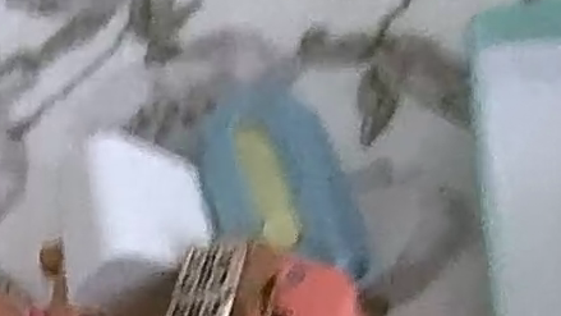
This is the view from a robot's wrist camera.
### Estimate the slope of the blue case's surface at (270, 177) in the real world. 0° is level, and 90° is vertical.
6 degrees.

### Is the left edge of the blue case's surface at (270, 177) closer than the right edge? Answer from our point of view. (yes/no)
No.

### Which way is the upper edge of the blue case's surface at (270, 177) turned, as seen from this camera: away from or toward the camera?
Away from the camera.

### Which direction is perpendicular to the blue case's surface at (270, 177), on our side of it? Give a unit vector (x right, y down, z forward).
[-0.36, -0.53, -0.77]

